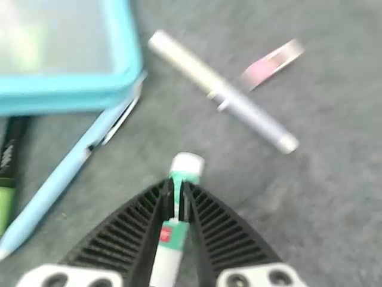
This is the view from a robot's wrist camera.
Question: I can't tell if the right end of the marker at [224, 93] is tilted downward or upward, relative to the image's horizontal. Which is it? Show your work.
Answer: Ends: right [294, 149]; left [152, 35]
Result: Down.

